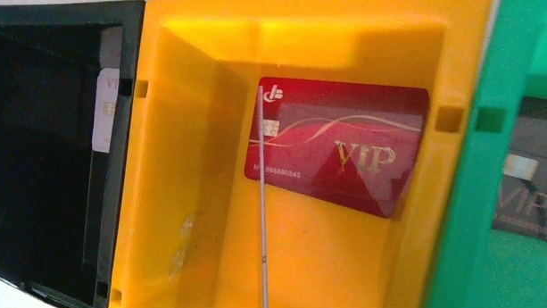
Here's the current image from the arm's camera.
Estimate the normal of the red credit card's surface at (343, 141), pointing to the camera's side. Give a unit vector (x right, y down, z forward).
[-0.37, -0.08, -0.93]
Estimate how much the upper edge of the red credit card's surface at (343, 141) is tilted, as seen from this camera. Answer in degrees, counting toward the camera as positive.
-7
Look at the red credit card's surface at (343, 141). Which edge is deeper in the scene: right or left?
Left
